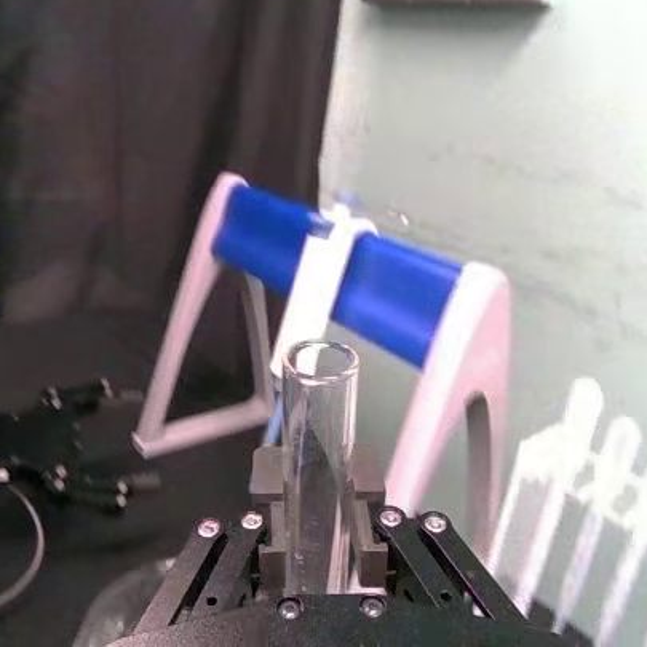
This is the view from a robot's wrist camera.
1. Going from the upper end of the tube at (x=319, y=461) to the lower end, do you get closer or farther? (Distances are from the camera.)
Farther
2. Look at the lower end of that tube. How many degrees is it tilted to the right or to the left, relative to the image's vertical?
1° left
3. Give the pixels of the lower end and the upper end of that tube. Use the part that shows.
(x=316, y=595) and (x=322, y=341)
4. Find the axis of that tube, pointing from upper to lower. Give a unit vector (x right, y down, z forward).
[-0.03, 0.95, 0.32]
